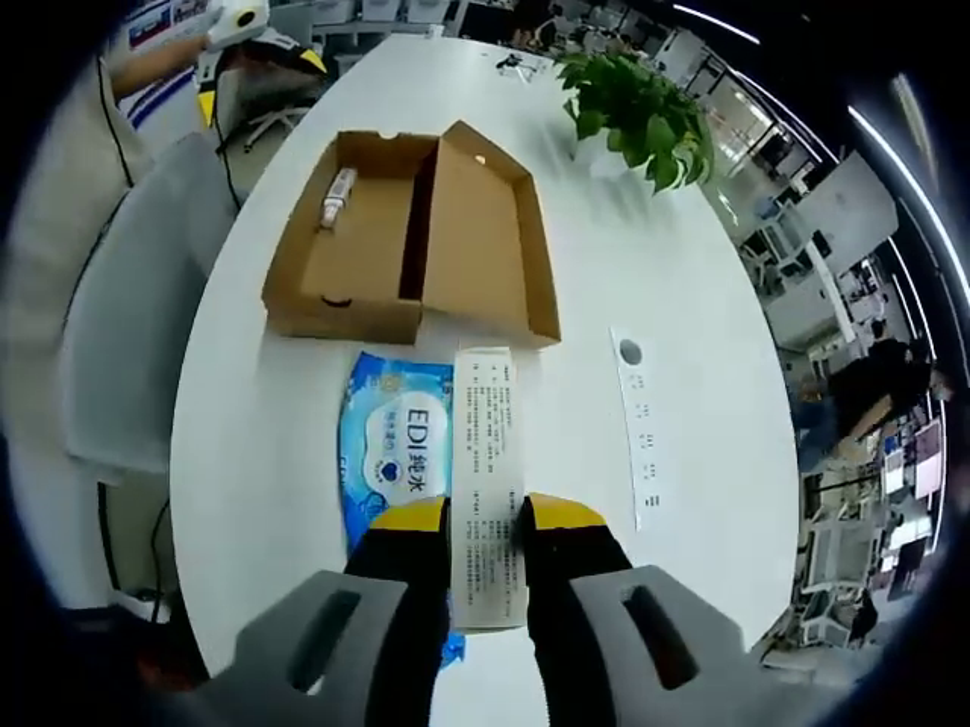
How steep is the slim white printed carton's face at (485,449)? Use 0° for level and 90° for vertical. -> 15 degrees
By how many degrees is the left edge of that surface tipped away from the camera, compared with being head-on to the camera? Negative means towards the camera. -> -3
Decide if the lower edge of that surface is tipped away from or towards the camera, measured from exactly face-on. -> towards
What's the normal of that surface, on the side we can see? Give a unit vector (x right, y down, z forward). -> (0.06, -0.51, -0.86)
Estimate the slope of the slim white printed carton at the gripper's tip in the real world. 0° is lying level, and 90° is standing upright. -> 7 degrees
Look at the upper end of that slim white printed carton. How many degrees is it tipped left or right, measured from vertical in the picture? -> 1 degree left
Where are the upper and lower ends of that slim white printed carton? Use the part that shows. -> (484,347) and (489,633)
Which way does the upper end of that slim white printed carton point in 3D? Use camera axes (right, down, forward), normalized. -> (-0.01, -0.89, 0.46)
